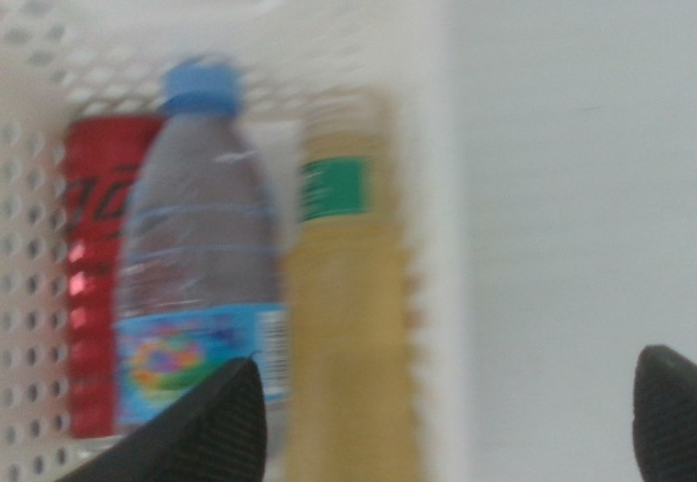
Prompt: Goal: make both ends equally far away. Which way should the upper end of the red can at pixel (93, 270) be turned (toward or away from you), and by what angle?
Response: Turn it 4 degrees toward me.

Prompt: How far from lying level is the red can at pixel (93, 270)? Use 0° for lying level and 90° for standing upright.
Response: 2 degrees.

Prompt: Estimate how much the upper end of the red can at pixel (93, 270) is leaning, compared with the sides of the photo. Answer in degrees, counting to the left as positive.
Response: -2

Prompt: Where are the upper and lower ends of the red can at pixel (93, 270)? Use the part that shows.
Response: (97, 108) and (88, 437)

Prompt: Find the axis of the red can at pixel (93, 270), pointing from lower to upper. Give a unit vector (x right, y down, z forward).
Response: x=-0.02, y=-0.99, z=0.11

